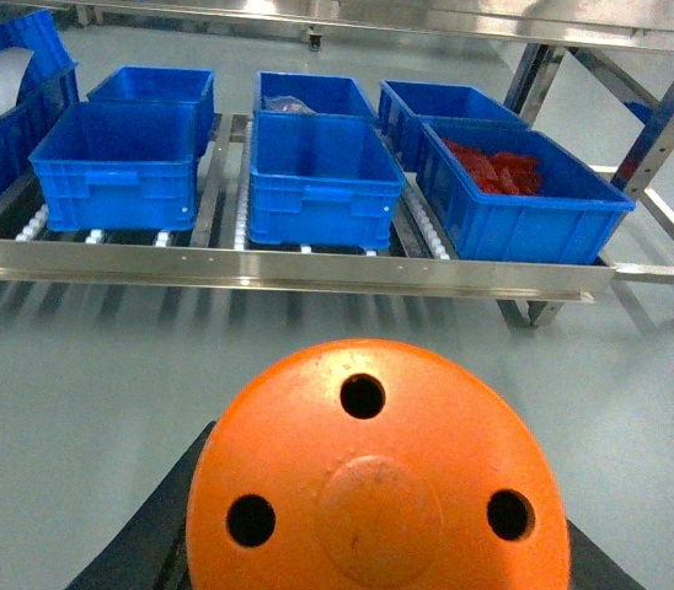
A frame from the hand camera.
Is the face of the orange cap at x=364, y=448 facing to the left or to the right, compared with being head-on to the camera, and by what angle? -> to the right by 5°
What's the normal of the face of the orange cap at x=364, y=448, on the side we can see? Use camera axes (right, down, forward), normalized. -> [0.03, -0.33, -0.94]
